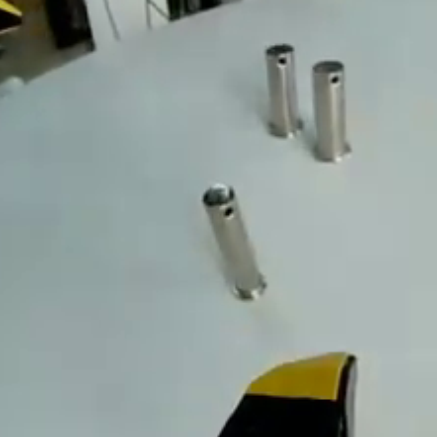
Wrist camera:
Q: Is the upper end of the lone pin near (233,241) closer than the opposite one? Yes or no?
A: yes
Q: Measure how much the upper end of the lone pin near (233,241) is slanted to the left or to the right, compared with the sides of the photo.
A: left by 19°
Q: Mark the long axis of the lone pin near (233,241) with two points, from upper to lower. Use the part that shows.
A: (214,184) and (253,298)
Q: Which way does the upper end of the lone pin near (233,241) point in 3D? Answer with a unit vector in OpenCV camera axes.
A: x=-0.23, y=-0.69, z=-0.69
